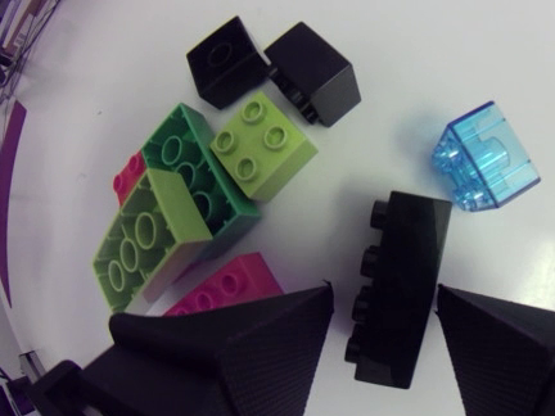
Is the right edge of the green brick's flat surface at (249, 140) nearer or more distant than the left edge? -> nearer
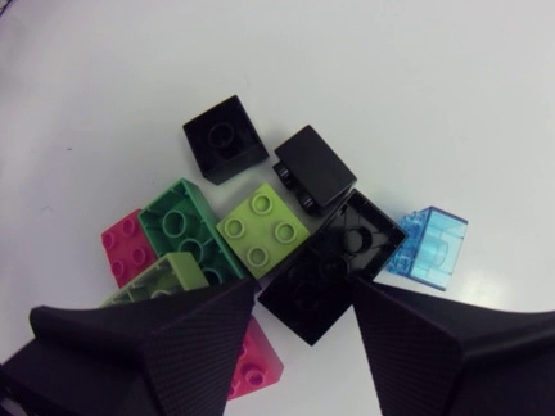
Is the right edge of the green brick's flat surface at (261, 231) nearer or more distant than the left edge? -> nearer
